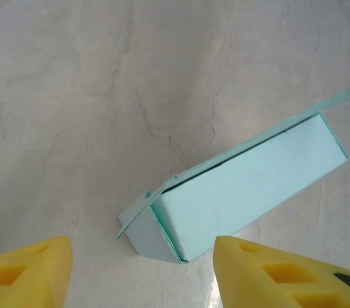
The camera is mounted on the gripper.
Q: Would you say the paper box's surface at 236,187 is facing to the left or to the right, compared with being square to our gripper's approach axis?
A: right
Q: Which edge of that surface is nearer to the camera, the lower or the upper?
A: lower
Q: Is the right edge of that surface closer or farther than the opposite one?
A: farther
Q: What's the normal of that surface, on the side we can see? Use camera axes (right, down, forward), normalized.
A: x=0.40, y=-0.23, z=-0.89
